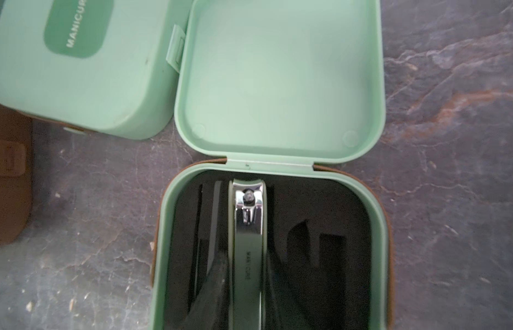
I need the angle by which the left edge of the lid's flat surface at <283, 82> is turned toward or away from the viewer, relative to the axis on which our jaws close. 6 deg away from the viewer
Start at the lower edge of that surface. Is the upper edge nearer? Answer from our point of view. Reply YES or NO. NO
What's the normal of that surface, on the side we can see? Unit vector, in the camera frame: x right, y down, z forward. x=-0.07, y=-0.11, z=-0.99
